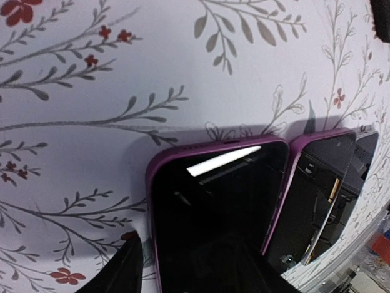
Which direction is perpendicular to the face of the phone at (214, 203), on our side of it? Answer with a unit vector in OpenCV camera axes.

[0.38, 0.39, -0.84]

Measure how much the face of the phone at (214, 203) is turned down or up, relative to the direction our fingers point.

3° up

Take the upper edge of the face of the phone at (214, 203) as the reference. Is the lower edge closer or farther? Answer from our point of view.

Farther

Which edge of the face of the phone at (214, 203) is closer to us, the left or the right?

Left

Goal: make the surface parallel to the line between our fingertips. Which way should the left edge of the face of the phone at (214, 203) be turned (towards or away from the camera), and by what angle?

Turn it 21° away from the camera

